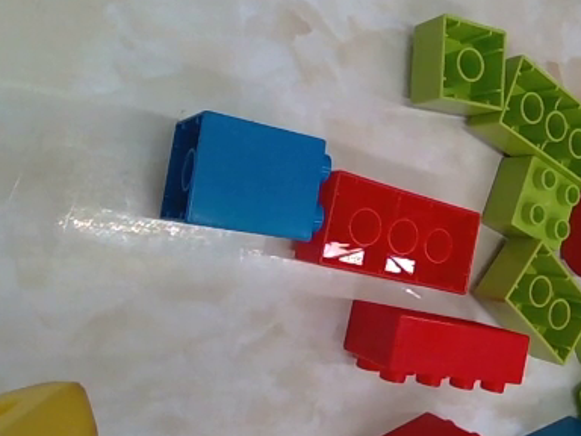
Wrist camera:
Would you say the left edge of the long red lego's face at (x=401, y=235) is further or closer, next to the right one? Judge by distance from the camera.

Closer

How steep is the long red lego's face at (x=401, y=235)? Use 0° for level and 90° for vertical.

5°

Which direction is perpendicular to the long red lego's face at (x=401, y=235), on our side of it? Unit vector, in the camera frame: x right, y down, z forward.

(0.40, 0.12, -0.91)

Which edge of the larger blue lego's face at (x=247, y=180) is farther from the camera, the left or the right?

The right edge

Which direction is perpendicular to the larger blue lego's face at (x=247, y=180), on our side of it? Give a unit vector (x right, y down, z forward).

(0.41, 0.00, -0.91)

